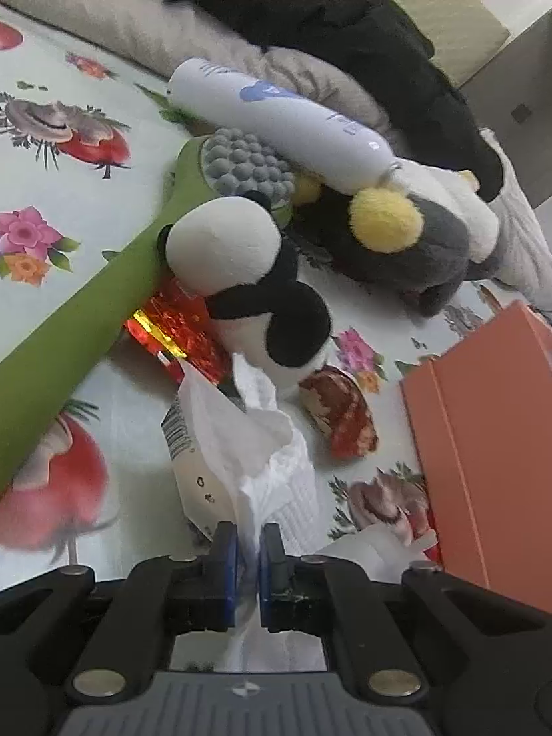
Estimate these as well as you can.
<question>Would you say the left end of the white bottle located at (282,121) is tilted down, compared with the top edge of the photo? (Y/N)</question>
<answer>N</answer>
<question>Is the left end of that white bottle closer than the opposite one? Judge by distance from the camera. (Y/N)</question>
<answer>N</answer>
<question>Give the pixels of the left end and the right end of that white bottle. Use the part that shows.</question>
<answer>(173,74) and (387,179)</answer>
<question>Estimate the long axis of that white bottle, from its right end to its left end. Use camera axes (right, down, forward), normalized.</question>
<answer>(-0.79, -0.59, 0.19)</answer>
